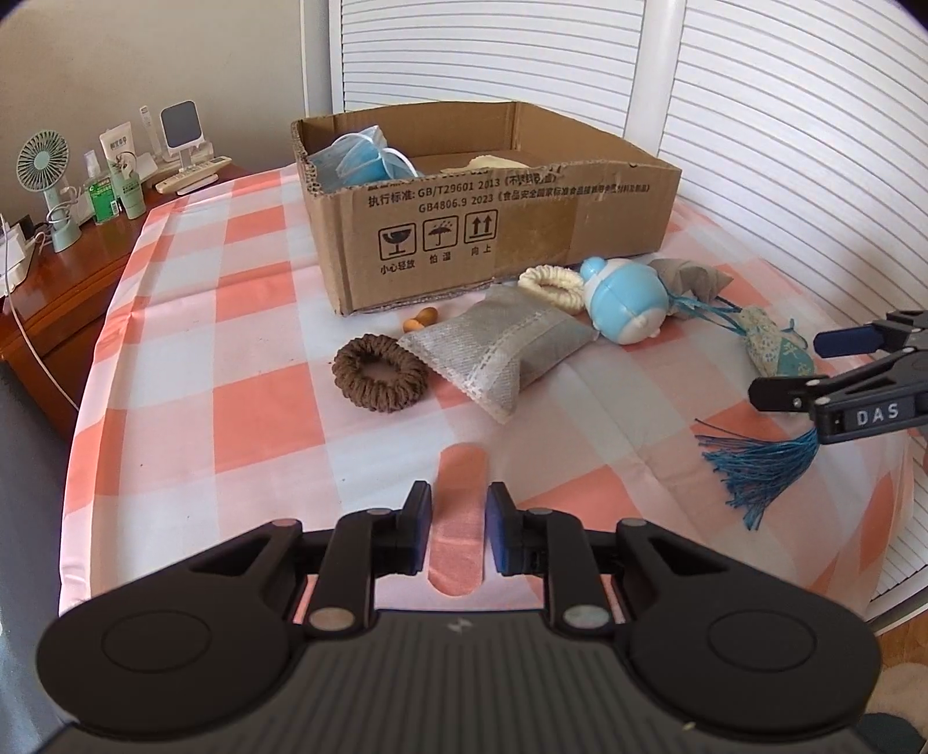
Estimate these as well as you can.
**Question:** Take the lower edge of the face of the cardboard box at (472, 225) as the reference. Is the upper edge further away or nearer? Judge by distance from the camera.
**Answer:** Nearer

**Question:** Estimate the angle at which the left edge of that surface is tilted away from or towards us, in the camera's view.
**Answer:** Towards by 28 degrees

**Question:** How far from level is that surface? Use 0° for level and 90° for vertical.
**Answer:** 90 degrees

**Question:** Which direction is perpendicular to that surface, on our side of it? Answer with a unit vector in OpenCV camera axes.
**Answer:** (0.41, 0.68, -0.61)

